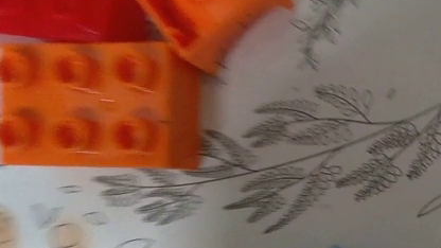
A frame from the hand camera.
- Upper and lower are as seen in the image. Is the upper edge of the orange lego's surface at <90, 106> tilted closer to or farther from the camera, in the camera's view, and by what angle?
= 8 degrees farther from the camera.
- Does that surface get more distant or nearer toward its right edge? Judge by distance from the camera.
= Nearer.
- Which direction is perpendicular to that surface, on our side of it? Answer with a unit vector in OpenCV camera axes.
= [-0.36, -0.09, -0.93]
